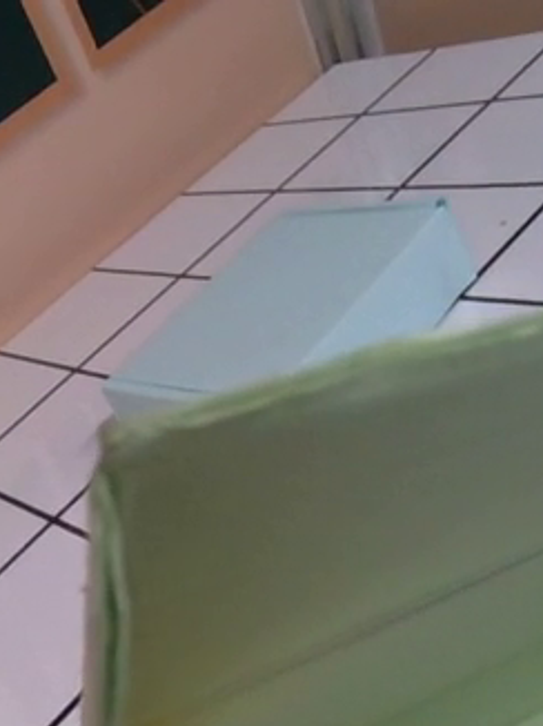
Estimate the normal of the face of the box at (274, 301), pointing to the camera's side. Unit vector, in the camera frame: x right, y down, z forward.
[-0.33, -0.79, -0.52]
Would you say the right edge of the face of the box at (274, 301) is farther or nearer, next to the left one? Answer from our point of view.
nearer
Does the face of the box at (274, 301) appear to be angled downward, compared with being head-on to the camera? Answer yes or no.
no
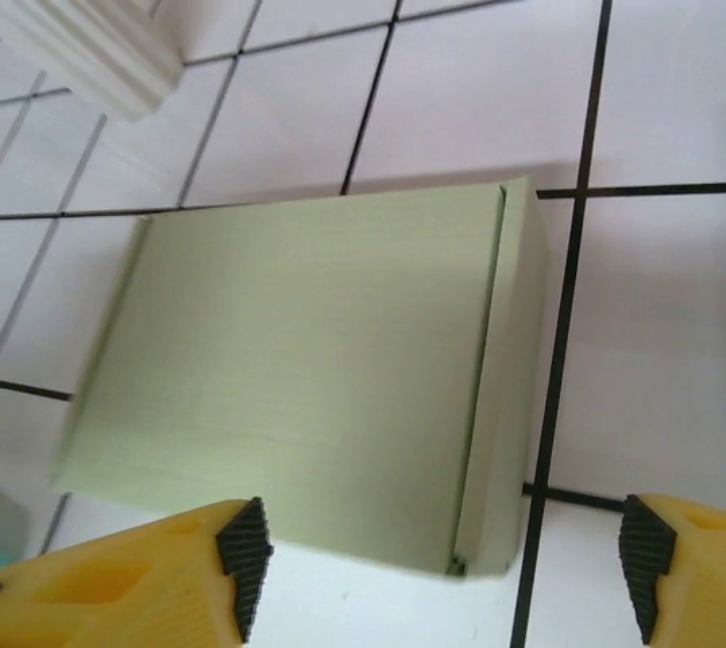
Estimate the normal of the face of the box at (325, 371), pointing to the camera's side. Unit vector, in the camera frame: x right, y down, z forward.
[-0.47, -0.36, -0.80]
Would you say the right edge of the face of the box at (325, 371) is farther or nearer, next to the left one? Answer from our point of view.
nearer
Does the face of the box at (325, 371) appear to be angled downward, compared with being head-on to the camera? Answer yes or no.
no
